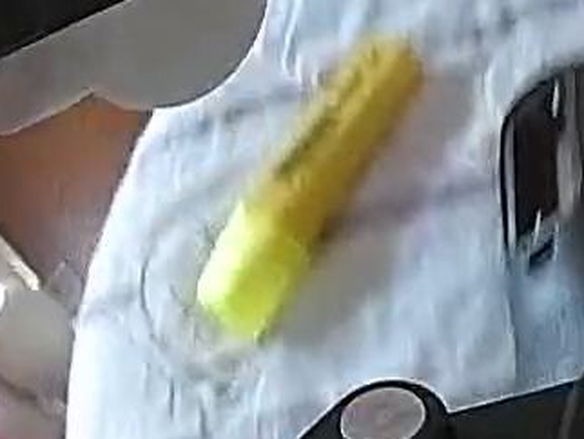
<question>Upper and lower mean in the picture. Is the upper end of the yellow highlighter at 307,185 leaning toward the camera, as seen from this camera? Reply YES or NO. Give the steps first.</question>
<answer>Ends: upper 404,37; lower 218,336
Axis, lower to upper (right, down, forward): x=0.53, y=-0.78, z=0.34
Result: NO</answer>
